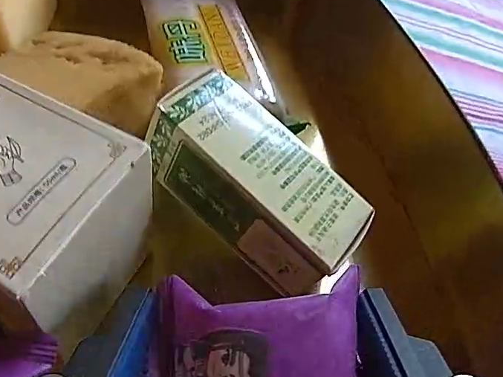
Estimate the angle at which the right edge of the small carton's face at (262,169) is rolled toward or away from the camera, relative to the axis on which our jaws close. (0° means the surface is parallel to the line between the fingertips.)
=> Away by 20°.
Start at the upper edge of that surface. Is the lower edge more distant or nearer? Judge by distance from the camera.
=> Nearer.
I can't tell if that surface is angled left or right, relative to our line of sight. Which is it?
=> Right.
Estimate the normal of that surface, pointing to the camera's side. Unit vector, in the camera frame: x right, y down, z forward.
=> (0.35, -0.48, -0.81)
